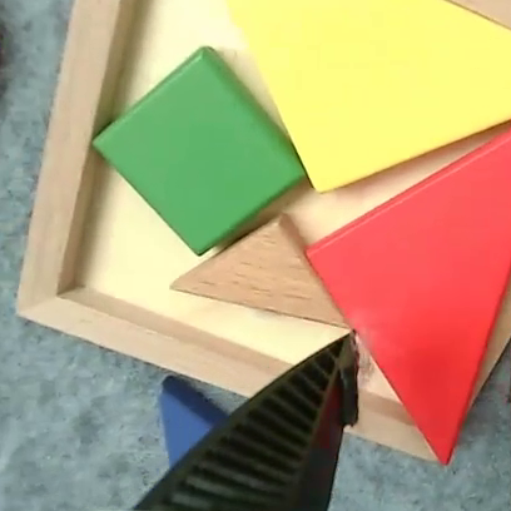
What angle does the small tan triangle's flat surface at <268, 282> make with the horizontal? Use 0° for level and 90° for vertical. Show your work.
Normal (right, down, forward): [-0.25, 0.38, -0.89]
Up: [-0.24, 0.36, -0.90]
Result: 2 degrees.
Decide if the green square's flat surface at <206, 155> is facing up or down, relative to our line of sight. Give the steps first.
Normal (right, down, forward): [-0.24, 0.35, -0.91]
Result: Down.
